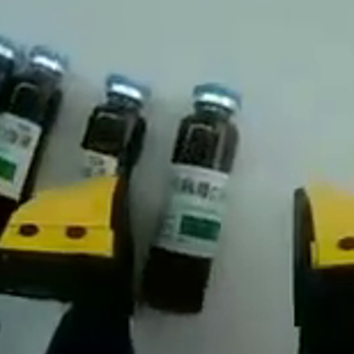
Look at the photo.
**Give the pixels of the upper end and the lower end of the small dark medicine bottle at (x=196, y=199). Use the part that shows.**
(x=219, y=85) and (x=172, y=311)

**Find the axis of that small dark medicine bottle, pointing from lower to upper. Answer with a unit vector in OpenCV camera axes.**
x=0.22, y=-0.97, z=0.09

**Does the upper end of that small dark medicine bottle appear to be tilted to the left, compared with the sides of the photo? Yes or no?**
No.

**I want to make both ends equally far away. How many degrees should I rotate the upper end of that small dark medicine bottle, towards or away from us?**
Turn it towards us by 3 degrees.

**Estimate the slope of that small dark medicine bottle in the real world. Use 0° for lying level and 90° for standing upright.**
1 degree.

